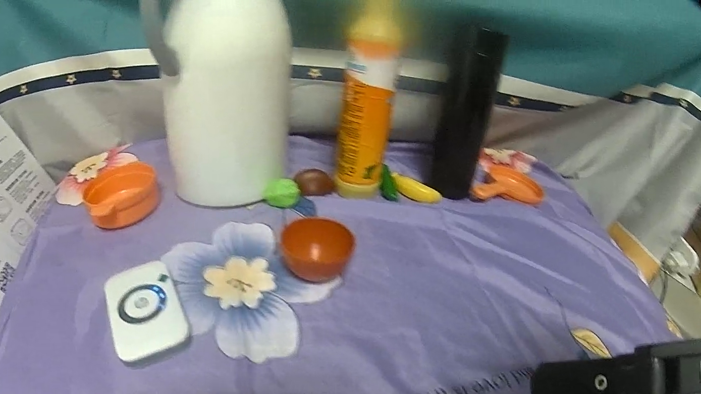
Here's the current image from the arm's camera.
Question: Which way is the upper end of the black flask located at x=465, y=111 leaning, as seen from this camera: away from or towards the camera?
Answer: Towards the camera

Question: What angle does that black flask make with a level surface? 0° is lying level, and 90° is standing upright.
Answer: 86°

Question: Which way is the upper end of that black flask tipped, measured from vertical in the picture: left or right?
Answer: Right

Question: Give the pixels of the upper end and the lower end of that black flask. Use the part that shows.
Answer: x=482, y=27 and x=444, y=197

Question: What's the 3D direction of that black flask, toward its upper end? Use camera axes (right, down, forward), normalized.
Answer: [0.11, -0.88, -0.47]

